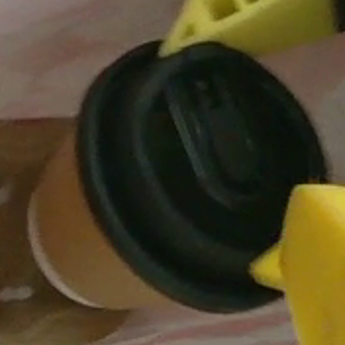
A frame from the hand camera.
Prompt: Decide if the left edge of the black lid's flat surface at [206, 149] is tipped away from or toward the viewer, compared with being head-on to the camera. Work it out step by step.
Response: Normal (right, down, forward): (0.47, -0.25, -0.85)
Result: toward

